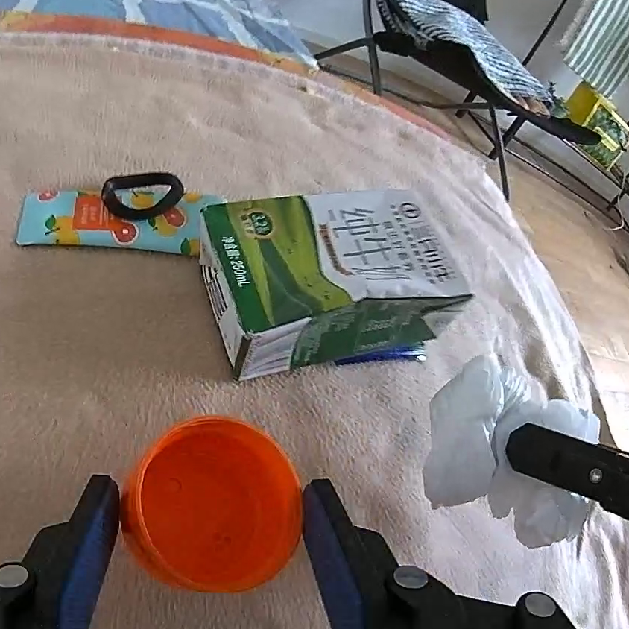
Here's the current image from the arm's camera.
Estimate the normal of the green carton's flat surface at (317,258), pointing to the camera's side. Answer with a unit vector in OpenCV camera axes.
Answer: x=0.26, y=-0.54, z=-0.80
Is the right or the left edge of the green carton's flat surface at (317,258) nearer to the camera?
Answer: Left
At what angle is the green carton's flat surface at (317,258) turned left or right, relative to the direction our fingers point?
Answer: 4 degrees right
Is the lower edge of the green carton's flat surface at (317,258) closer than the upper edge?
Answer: Yes
